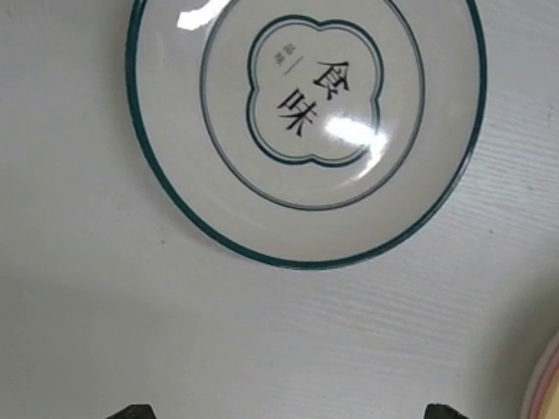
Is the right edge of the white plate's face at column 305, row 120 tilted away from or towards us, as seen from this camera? Away from us.
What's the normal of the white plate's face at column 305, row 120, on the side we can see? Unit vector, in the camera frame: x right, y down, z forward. x=0.12, y=0.04, z=-0.99
